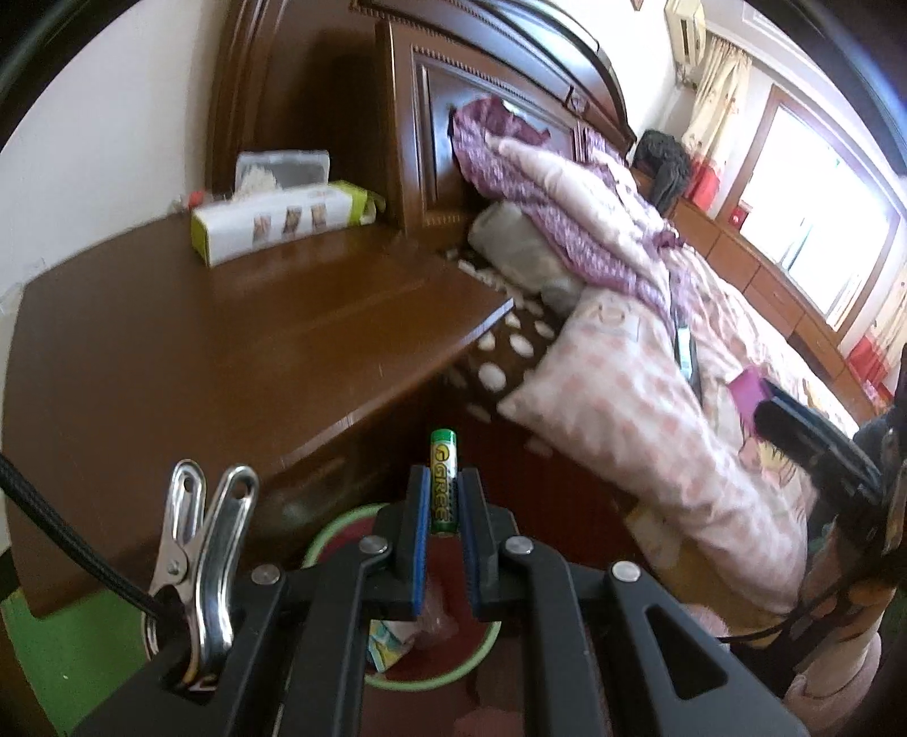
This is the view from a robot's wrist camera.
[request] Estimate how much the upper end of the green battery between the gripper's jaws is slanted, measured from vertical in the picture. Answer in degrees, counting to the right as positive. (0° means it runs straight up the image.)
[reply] 0
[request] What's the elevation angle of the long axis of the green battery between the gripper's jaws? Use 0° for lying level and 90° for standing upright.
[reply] 3°
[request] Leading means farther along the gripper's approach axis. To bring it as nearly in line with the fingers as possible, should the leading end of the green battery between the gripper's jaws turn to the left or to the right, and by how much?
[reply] turn it 1° to the left
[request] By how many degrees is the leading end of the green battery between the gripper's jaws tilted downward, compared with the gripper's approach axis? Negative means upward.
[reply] -28
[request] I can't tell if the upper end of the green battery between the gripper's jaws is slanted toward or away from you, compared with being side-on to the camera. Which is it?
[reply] away from me
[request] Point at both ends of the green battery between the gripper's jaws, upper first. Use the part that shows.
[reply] column 443, row 428 and column 443, row 534
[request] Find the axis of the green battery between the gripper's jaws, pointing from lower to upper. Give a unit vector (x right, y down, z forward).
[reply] (-0.02, -0.65, 0.76)
